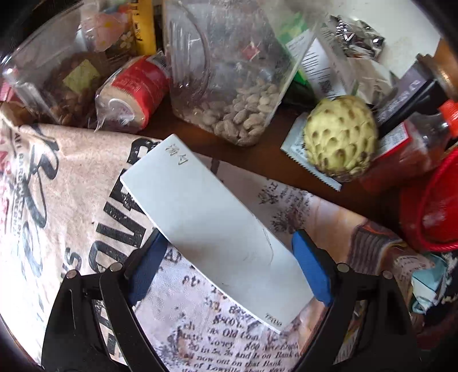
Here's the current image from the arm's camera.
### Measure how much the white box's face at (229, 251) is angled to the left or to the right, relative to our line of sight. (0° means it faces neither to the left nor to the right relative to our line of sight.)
12° to the right

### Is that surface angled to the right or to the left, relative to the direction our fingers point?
to the right

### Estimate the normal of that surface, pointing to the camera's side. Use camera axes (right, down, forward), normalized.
[0.20, -0.32, -0.93]

